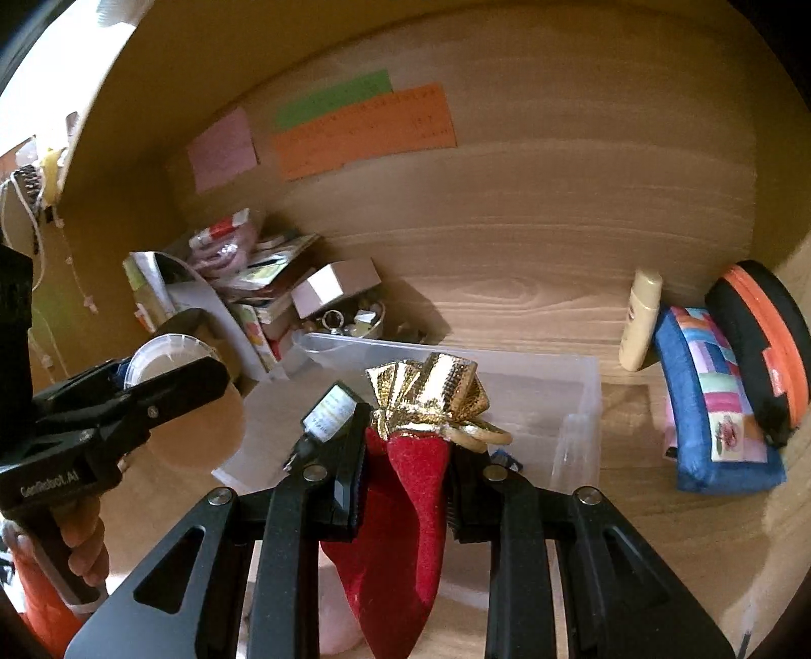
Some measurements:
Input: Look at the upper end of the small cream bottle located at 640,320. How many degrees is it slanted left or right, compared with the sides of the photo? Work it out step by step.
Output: Ends: upper 649,269; lower 627,370
Result: 12 degrees right.
